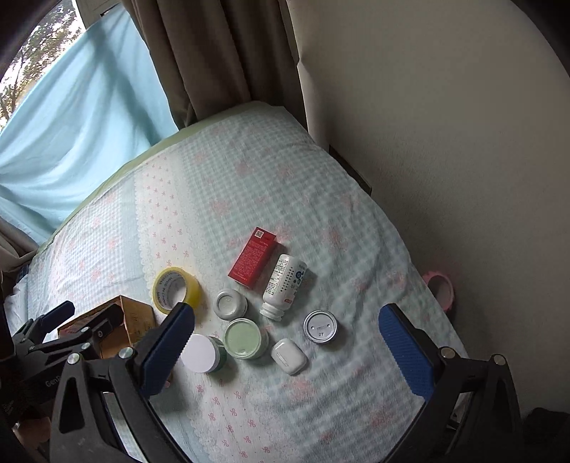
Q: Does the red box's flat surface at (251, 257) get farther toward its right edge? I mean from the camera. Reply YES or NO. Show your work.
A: Normal (right, down, forward): x=-0.07, y=-0.42, z=-0.90
Result: NO
